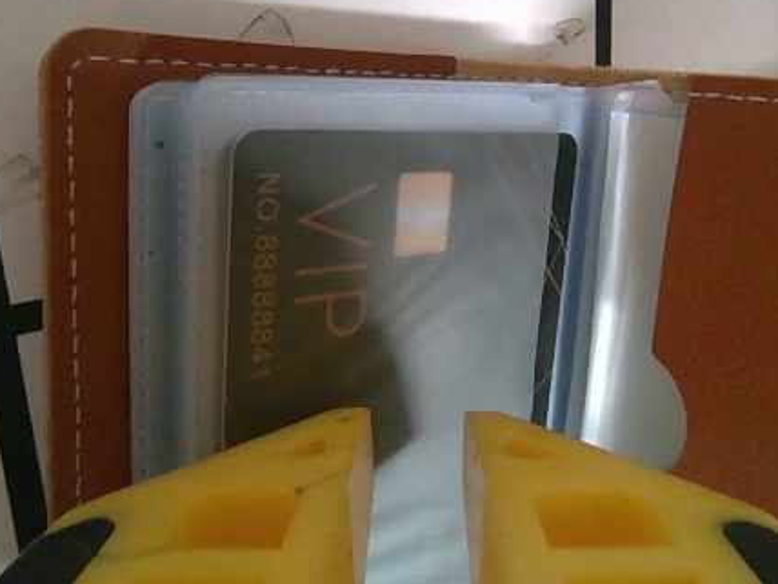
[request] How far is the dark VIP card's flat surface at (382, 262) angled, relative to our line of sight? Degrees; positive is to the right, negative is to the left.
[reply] 33
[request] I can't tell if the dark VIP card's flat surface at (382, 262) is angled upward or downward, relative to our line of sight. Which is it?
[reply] down
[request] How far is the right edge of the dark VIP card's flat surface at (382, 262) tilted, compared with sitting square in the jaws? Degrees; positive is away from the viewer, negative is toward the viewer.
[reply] 33
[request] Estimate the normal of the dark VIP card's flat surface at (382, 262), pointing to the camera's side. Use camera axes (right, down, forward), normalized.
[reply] (0.52, 0.33, -0.78)
